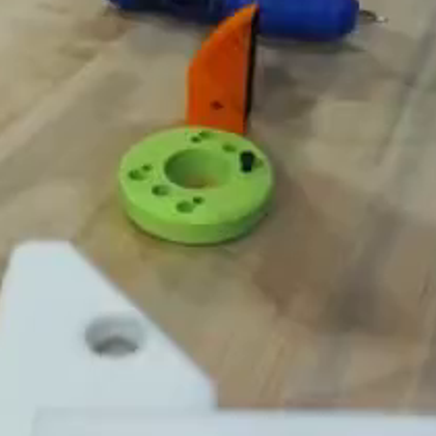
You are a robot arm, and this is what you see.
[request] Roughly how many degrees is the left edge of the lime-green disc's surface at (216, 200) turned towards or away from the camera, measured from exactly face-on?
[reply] 4 deg towards the camera.
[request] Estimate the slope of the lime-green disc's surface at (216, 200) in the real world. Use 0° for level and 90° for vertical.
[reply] 1 deg.
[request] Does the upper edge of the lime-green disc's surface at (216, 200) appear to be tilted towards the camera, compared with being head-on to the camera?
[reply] No.
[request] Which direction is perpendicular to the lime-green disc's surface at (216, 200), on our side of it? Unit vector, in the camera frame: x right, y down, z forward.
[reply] x=0.05, y=-0.74, z=-0.67
